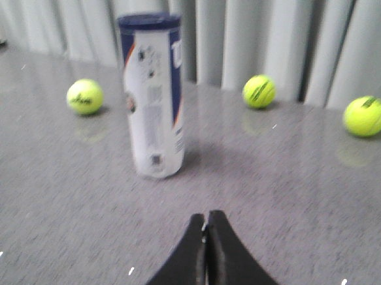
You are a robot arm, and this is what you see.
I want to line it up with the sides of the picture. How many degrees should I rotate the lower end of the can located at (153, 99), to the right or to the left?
turn it left by 3°
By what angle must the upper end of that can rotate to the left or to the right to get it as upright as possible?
turn it left by 3°
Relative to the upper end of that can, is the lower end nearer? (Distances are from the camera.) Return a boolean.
false
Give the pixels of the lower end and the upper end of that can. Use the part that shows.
(158, 177) and (148, 12)
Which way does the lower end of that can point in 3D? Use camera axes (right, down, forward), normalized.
[-0.01, 0.84, 0.54]
